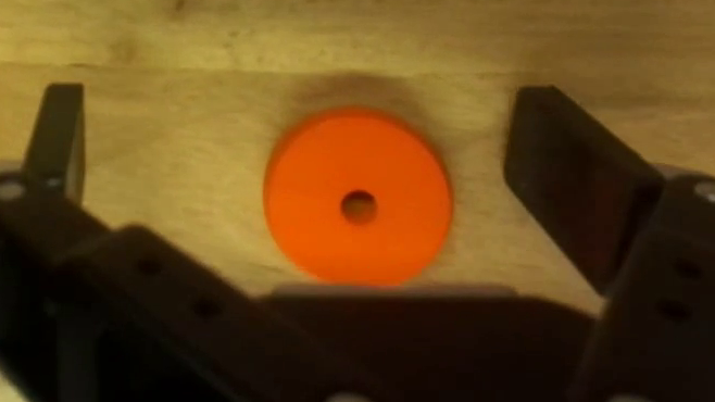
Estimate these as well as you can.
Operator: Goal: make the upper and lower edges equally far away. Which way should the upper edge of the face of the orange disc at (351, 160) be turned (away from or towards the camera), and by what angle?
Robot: turn it 16° away from the camera
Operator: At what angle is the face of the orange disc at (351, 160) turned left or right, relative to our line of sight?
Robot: 4° right
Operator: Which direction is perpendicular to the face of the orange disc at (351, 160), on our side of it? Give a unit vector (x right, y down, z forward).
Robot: (0.07, 0.32, -0.94)
